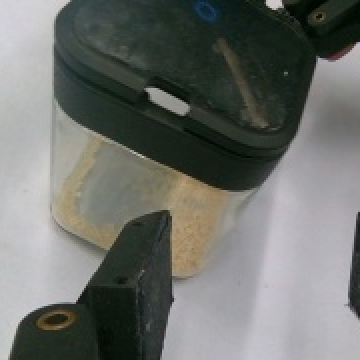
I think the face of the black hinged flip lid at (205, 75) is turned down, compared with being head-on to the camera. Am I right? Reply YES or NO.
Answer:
NO
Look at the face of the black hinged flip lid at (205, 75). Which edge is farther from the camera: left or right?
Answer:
right
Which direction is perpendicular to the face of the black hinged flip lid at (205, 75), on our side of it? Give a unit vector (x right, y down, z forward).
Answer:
[0.28, -0.58, -0.77]
